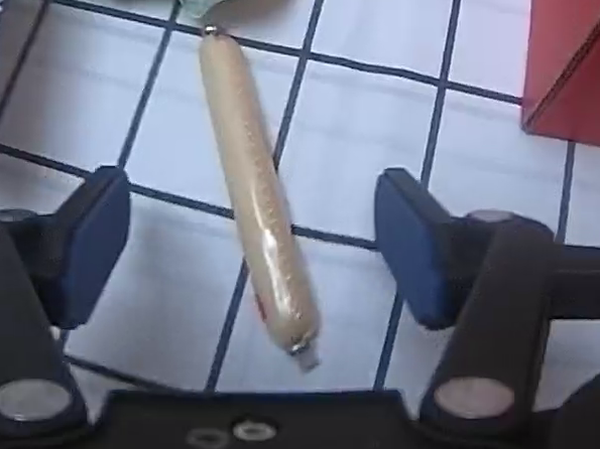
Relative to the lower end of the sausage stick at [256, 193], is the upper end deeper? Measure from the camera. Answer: Yep
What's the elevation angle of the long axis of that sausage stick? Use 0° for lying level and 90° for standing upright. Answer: 2 degrees
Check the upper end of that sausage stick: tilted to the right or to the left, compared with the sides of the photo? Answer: Left
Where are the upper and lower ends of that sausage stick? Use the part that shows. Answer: [216, 28] and [298, 356]
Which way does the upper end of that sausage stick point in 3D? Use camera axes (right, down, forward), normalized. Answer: (-0.25, -0.94, 0.23)
